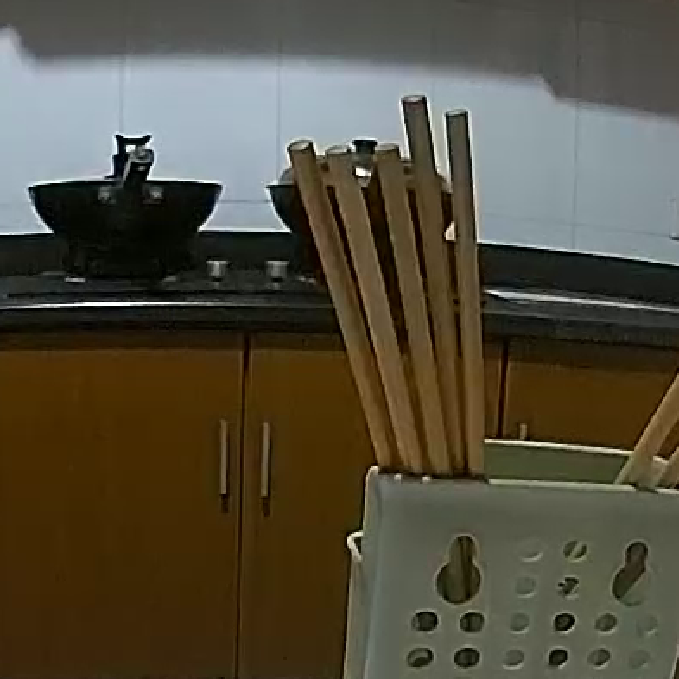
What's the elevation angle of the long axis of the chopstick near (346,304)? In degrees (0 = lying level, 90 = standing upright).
60 deg

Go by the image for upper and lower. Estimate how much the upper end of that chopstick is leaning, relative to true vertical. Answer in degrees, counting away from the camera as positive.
-26

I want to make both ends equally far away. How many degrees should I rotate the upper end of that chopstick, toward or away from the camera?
turn it 28 deg away from the camera

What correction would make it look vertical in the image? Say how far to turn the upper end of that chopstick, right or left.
turn it 15 deg right

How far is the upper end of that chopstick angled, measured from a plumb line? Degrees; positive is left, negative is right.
17

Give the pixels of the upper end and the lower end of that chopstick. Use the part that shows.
(299,140) and (390,469)

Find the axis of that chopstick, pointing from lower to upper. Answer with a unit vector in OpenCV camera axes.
x=-0.23, y=-0.84, z=-0.49

